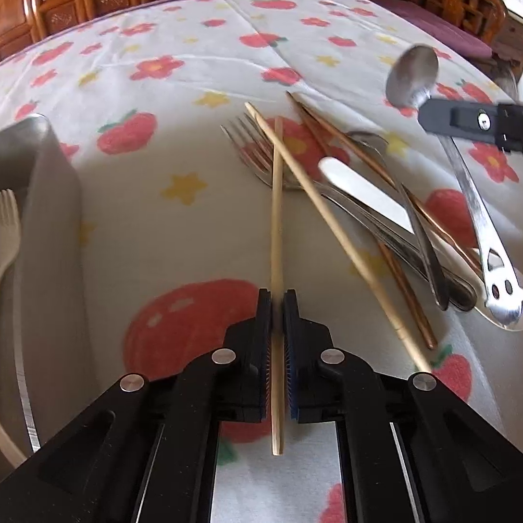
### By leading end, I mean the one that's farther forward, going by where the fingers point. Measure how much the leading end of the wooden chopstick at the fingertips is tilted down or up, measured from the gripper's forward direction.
Up by 42 degrees

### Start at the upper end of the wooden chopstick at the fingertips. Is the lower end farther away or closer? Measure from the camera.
Closer

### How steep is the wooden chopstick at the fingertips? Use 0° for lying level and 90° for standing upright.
1 degree

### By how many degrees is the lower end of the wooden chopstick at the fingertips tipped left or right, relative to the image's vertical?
0 degrees

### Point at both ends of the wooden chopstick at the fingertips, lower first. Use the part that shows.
[277, 455] and [276, 146]

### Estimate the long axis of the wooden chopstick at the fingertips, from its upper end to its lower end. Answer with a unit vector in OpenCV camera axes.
[-0.02, 0.90, -0.43]

